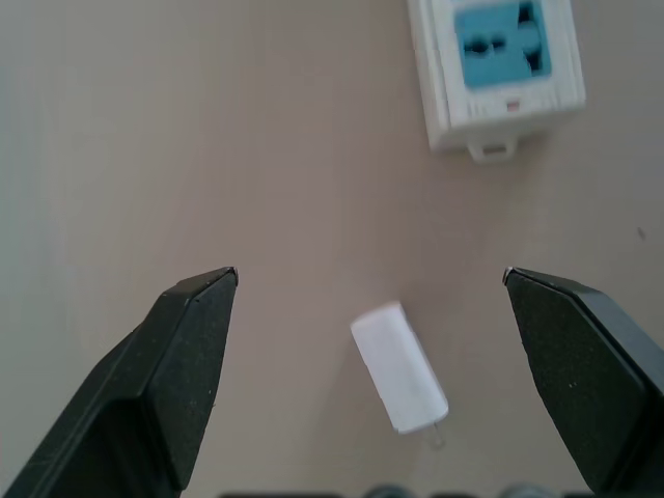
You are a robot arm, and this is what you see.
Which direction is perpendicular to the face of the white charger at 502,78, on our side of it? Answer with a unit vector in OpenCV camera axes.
(-0.17, 0.06, -0.98)
